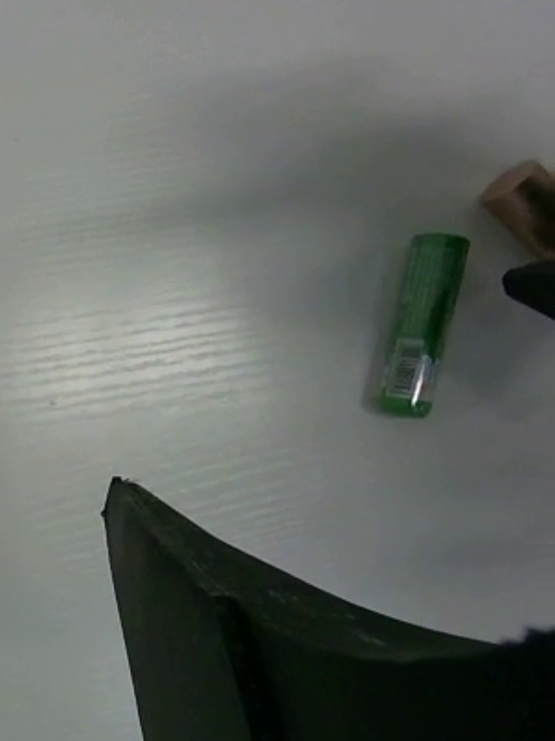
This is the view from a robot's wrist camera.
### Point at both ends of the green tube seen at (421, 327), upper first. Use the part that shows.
(443, 234) and (400, 416)

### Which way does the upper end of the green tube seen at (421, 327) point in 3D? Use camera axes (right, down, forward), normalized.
(0.20, -0.97, 0.11)

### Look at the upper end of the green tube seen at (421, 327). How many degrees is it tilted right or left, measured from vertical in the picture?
right by 13°

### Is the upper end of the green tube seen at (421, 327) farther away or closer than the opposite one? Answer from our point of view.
farther away

